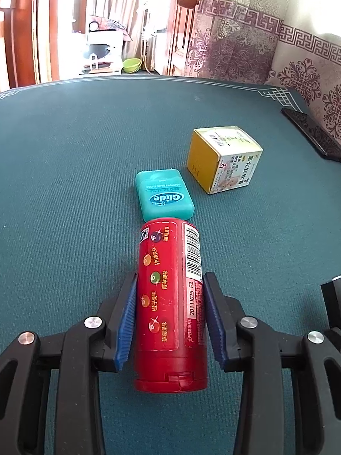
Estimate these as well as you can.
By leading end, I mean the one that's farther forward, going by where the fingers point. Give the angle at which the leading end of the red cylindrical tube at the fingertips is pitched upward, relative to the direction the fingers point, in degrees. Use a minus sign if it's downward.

41

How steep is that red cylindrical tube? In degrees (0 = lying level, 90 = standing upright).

5 deg

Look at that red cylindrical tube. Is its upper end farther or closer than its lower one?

farther

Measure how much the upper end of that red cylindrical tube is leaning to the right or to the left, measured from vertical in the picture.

left by 1 deg

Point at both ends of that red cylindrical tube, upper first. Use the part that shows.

x=168, y=218 and x=171, y=392

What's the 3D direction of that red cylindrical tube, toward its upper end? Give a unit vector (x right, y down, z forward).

x=-0.02, y=-0.85, z=0.53

